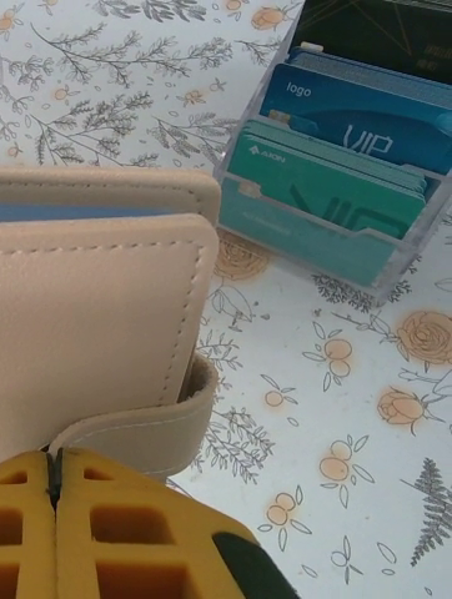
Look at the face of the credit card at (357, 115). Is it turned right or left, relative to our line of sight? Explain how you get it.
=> Normal (right, down, forward): (-0.39, 0.48, -0.78)
Result: Left.
